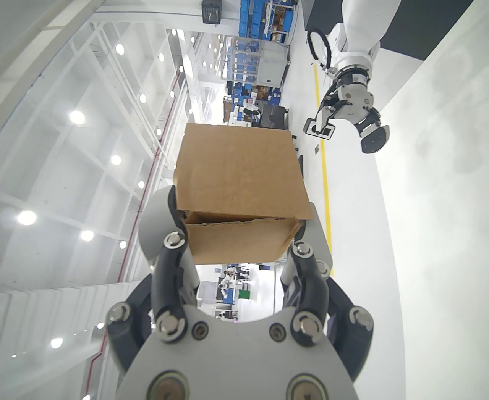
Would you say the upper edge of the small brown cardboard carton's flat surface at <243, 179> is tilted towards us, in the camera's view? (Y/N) N
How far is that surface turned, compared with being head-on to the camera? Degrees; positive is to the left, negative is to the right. -7
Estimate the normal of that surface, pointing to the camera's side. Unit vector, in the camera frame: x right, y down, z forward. [0.11, -0.52, -0.85]
